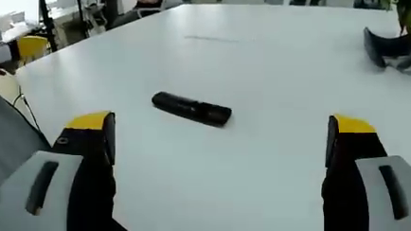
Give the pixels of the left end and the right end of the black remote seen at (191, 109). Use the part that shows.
(153, 97) and (230, 119)
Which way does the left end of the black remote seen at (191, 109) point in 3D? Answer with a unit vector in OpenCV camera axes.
x=-0.88, y=-0.24, z=0.42
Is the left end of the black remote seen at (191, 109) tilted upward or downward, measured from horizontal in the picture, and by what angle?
up by 16 degrees
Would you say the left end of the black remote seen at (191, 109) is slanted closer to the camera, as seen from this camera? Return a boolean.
false
